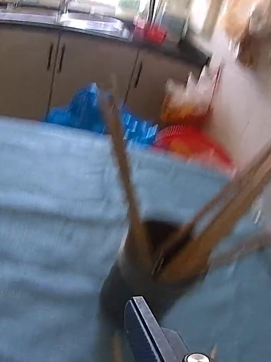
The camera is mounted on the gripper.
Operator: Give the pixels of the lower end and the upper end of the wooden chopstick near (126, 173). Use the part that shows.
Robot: (144, 269) and (101, 78)
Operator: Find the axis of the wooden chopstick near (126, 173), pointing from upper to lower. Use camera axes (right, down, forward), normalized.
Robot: [0.18, 0.90, 0.39]
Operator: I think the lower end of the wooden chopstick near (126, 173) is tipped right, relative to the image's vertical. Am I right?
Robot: yep
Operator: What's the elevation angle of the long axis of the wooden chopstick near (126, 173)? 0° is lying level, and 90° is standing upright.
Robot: 58 degrees
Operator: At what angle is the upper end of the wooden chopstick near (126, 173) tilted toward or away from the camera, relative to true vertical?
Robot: 6 degrees away
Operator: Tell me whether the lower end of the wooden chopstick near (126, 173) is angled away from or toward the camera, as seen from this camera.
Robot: away
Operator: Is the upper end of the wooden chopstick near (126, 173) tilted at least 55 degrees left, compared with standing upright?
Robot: nope
